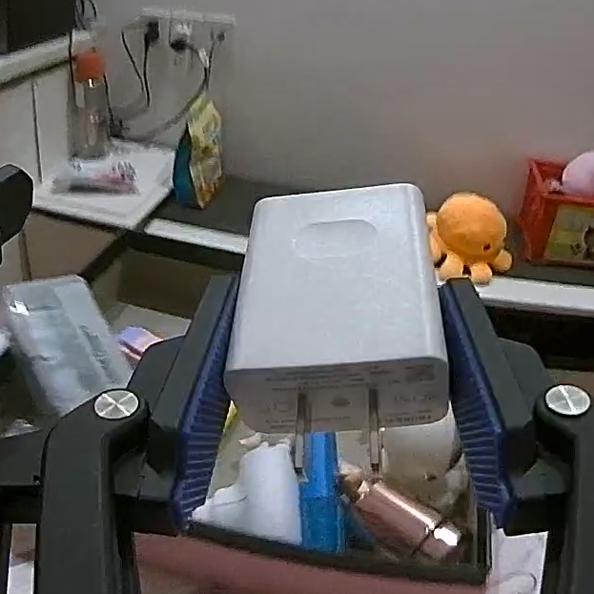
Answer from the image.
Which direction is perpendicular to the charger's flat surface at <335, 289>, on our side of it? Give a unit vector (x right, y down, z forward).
(-0.18, -0.67, -0.72)
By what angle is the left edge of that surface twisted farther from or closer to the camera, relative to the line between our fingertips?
8 degrees farther from the camera
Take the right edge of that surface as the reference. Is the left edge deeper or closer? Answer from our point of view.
deeper
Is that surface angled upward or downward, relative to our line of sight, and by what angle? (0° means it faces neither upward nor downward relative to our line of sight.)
43 degrees upward
